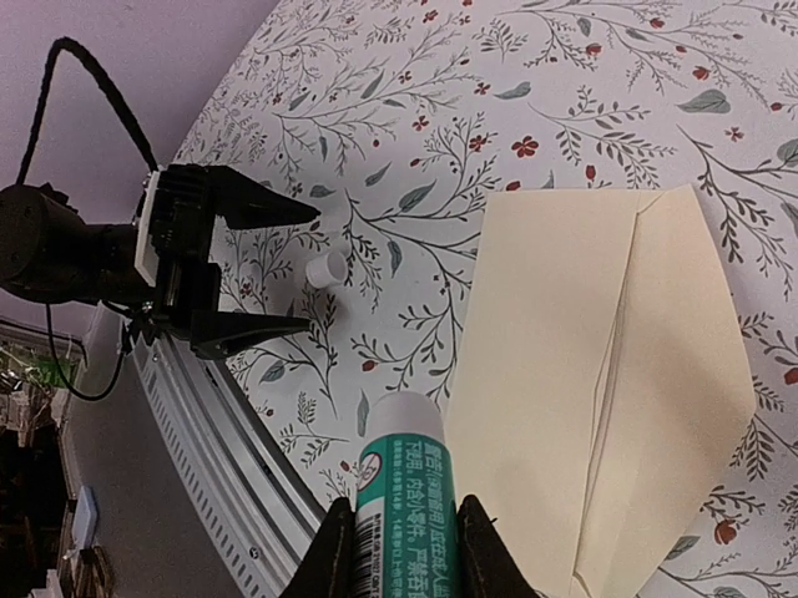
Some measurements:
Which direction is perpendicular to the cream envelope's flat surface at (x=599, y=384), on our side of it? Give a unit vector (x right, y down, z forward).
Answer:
[-0.55, -0.25, -0.80]
